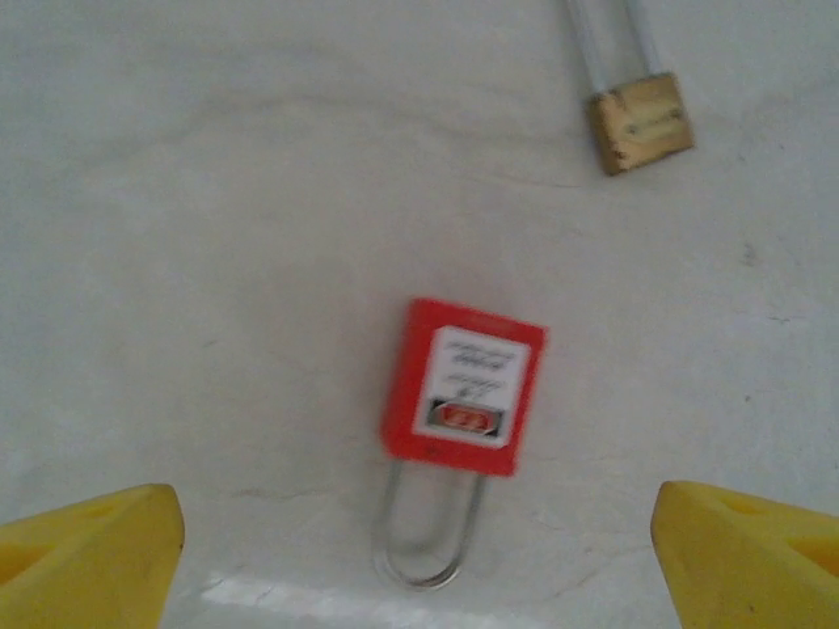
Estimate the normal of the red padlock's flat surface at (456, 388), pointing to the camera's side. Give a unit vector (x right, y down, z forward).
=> x=0.22, y=0.01, z=-0.98
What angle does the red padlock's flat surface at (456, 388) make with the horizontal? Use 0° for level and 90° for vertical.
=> 1°
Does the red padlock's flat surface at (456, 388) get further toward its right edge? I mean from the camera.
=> yes
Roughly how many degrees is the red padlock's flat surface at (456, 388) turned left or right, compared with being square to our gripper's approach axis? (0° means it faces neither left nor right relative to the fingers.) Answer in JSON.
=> {"direction": "right", "degrees": 13}
